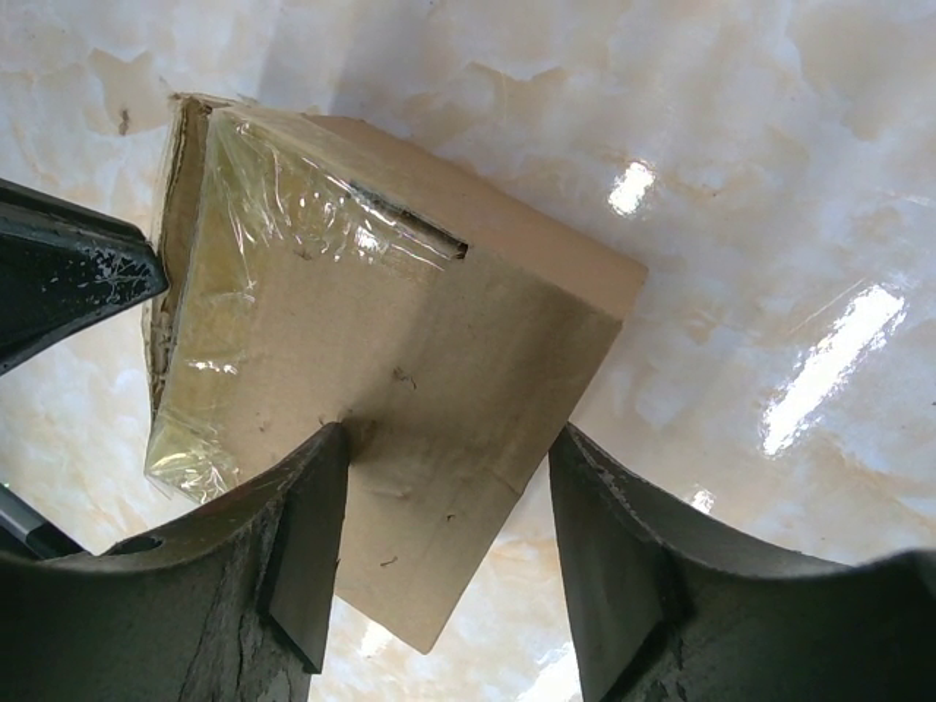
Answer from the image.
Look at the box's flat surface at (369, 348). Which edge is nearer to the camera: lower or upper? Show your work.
Normal (right, down, forward): x=-0.34, y=0.31, z=-0.89
Result: the upper edge
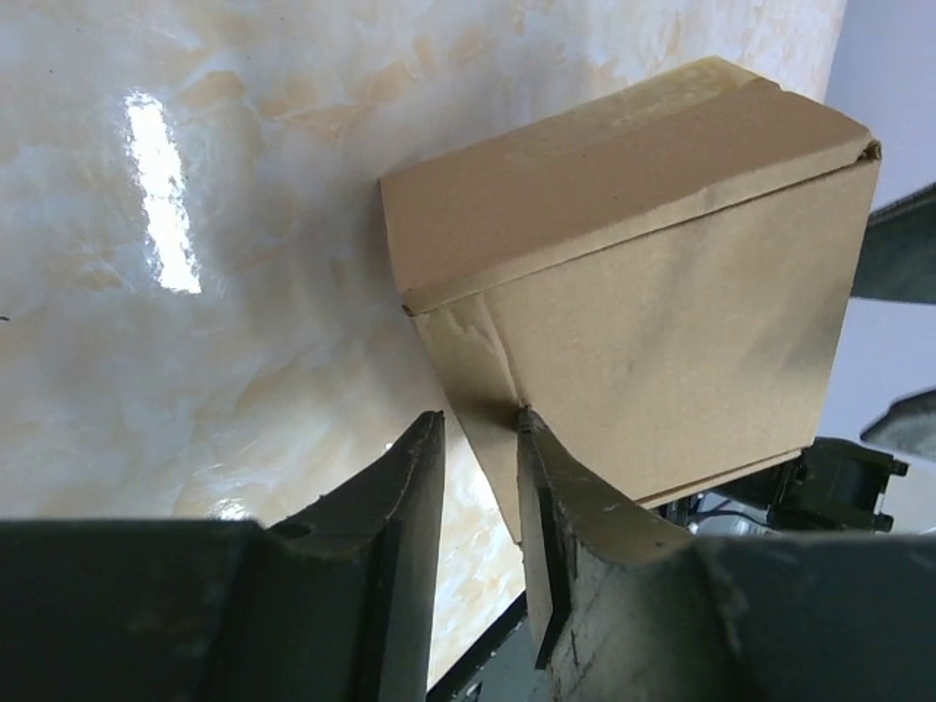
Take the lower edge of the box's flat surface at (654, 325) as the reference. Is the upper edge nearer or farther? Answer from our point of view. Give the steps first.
Normal (right, down, forward): x=0.19, y=0.62, z=-0.76
Result: nearer
